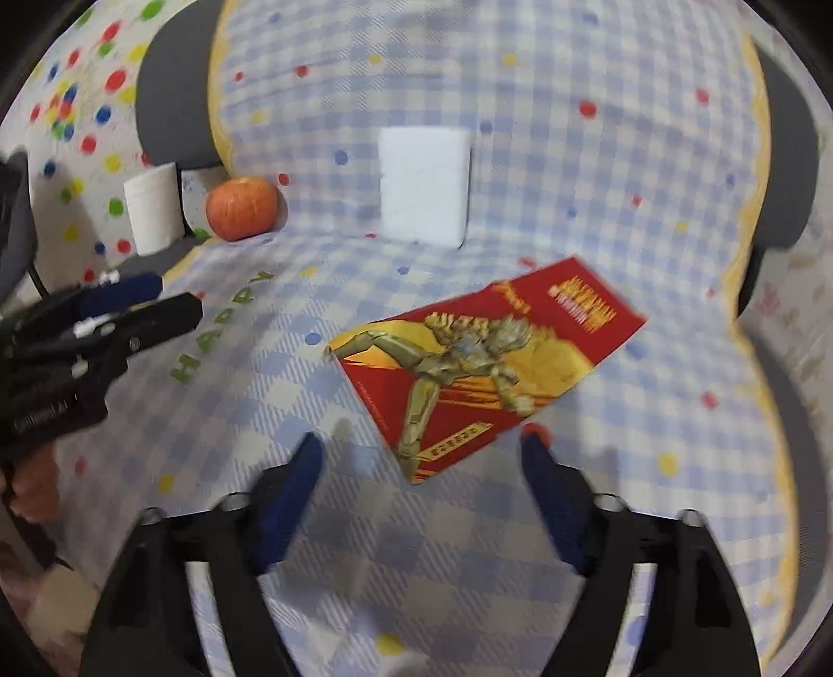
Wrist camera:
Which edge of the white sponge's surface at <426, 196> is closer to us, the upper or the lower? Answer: upper
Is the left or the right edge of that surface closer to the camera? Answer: right
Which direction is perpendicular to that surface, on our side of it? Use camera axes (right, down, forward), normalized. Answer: (-0.32, 0.59, -0.74)
